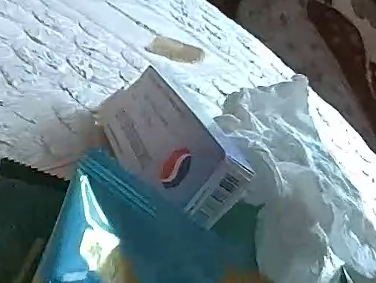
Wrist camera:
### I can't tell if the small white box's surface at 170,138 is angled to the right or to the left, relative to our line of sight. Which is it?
left

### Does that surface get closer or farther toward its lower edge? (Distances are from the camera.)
closer

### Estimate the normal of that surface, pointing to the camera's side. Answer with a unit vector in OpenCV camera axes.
x=-0.67, y=-0.44, z=-0.59

